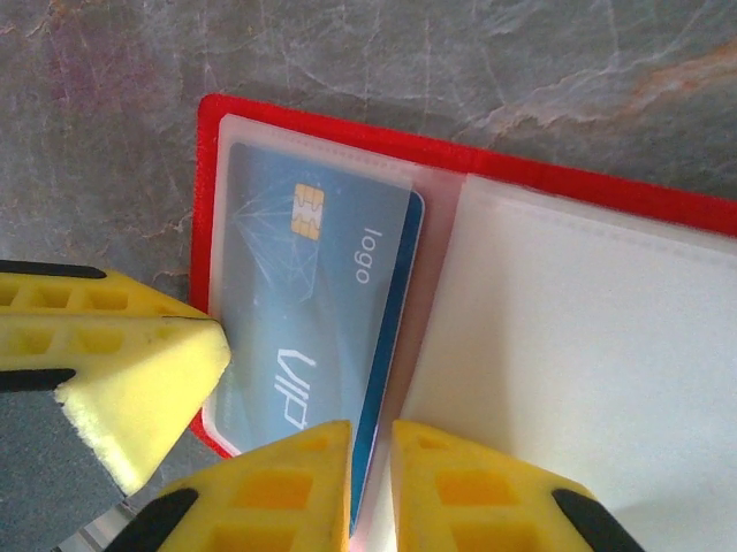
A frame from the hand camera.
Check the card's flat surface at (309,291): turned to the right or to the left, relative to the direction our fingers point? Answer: Left
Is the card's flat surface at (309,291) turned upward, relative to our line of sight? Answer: No
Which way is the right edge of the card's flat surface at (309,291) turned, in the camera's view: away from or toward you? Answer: Toward
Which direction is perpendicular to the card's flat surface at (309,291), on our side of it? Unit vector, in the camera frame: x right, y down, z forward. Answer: (-0.56, 0.15, -0.82)
